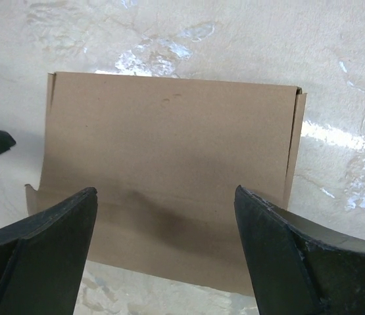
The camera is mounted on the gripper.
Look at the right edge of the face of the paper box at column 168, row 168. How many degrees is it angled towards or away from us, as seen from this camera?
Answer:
12° towards.
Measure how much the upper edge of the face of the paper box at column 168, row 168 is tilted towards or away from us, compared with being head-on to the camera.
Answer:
4° towards.
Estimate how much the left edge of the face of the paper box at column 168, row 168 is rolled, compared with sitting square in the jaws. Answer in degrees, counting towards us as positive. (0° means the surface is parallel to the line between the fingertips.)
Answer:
-12
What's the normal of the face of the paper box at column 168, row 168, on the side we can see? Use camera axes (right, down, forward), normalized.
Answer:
(-0.16, 0.03, -0.99)
